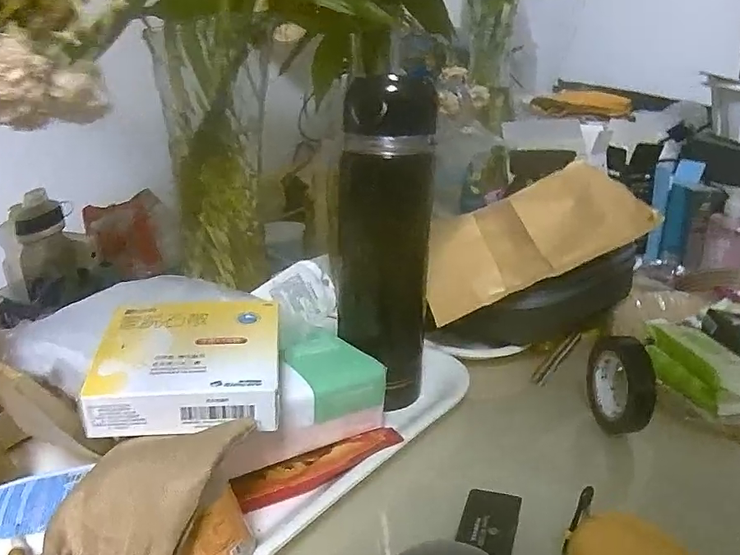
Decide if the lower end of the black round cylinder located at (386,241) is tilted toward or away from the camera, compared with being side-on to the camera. away from the camera
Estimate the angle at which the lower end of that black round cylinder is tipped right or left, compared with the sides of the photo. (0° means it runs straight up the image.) 1° right
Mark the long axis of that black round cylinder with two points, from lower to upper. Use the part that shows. (392,409) and (384,74)
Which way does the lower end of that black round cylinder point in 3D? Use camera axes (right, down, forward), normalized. (0.05, 0.95, 0.32)
